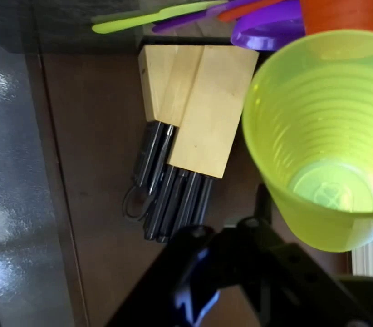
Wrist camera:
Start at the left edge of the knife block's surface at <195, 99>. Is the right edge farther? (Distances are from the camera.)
Yes

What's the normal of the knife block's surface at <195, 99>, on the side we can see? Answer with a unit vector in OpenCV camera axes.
[0.17, 0.09, -0.98]

